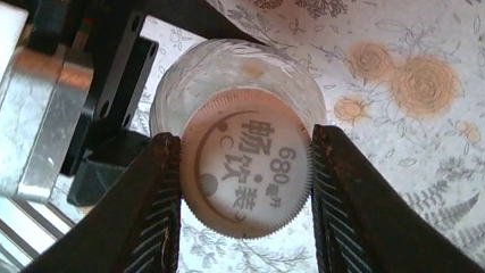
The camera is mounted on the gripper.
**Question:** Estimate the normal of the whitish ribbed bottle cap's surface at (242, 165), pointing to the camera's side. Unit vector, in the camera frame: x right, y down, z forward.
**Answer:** [0.04, 0.16, -0.99]

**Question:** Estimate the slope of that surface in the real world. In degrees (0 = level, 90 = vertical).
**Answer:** 16°.

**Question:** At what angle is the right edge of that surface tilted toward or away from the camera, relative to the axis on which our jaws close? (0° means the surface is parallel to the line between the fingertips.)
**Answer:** Away by 2°.

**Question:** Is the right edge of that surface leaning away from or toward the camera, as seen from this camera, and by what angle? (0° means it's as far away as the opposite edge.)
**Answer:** Away by 2°.

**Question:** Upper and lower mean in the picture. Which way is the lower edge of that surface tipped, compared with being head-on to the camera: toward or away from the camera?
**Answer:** Away.

